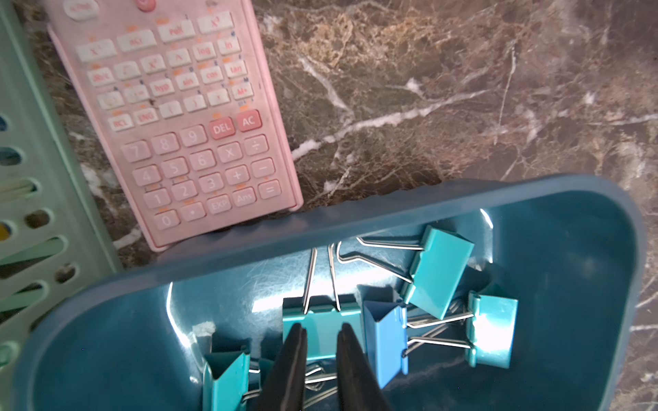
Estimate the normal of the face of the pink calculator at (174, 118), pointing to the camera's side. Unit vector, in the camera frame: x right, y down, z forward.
[0.20, 0.24, -0.95]
